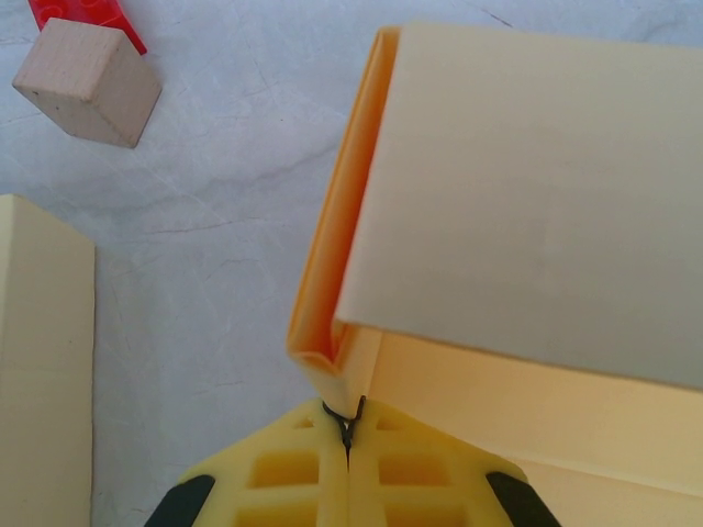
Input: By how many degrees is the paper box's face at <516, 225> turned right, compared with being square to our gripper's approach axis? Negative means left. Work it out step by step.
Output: Normal (right, down, forward): [-0.06, -0.29, -0.96]
Fingers: [-0.02, -0.44, 0.90]
Result: -6
